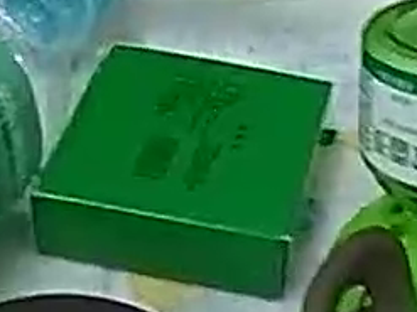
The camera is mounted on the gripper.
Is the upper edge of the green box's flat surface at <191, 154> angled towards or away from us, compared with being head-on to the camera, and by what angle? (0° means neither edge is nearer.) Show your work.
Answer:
Normal (right, down, forward): (0.06, -0.73, -0.68)
Result: Away from us by 47 degrees.
